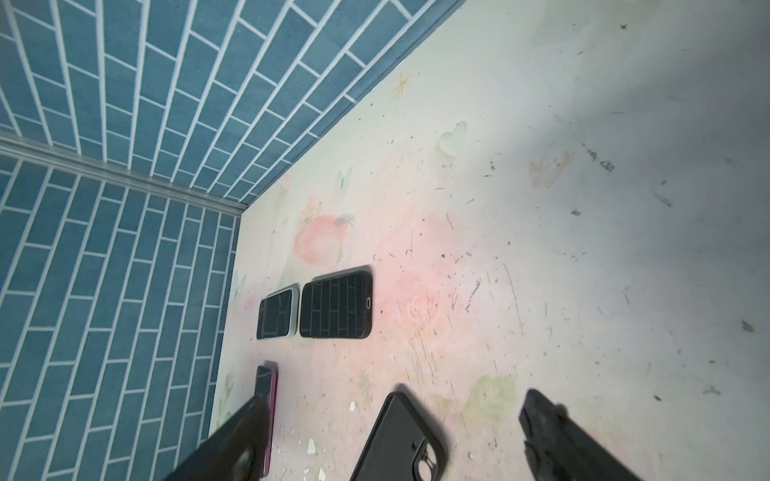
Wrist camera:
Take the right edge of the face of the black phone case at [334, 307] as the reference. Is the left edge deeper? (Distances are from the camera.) yes
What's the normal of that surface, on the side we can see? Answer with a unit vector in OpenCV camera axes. (-0.72, -0.21, -0.66)
